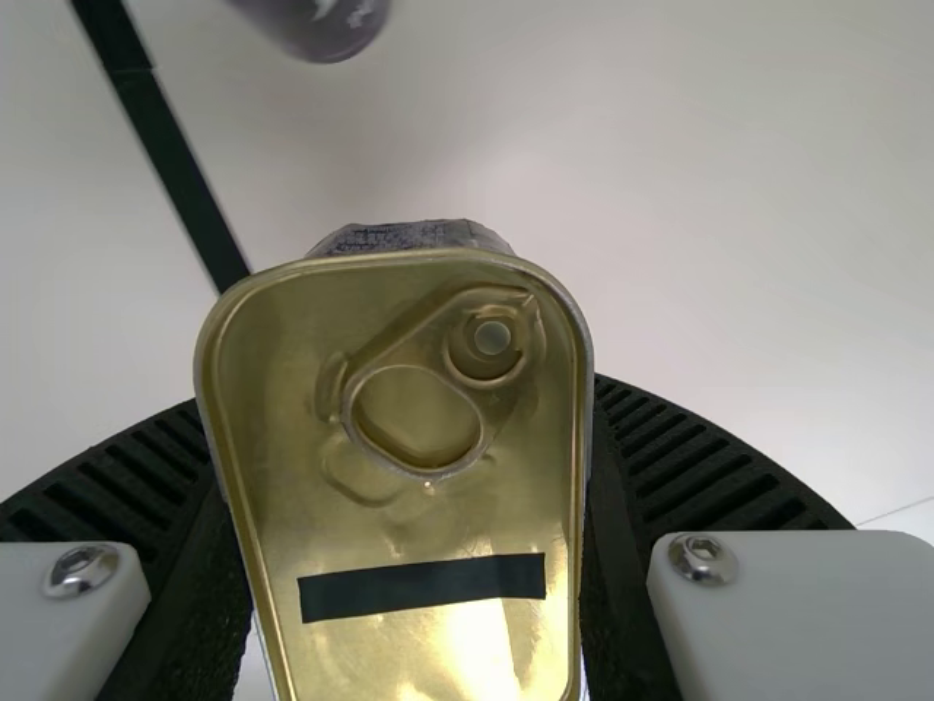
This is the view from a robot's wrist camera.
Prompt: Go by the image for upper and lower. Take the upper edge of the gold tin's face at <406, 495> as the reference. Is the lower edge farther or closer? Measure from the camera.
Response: Farther

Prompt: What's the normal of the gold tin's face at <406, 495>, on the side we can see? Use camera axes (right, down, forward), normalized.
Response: (0.06, 0.23, -0.97)

